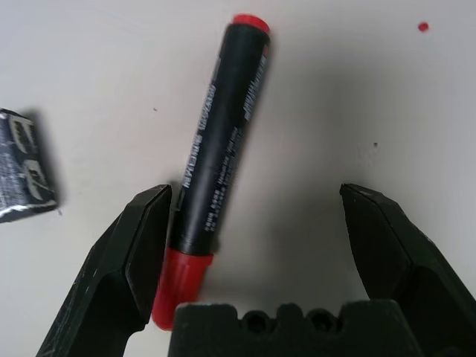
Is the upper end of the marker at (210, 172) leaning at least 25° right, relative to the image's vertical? No
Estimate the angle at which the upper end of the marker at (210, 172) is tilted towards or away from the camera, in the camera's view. 0°
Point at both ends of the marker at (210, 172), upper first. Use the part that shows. (254, 16) and (167, 330)
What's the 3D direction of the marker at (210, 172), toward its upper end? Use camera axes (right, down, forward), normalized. [0.26, -0.96, 0.01]
